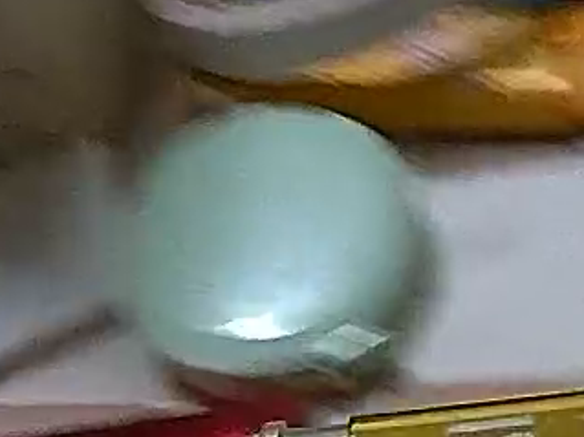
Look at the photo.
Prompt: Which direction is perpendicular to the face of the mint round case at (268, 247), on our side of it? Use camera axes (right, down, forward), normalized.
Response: [-0.34, -0.50, -0.80]

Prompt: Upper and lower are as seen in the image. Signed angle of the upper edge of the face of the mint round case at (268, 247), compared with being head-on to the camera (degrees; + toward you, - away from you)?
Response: -31

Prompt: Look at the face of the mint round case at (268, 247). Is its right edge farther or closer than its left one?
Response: closer

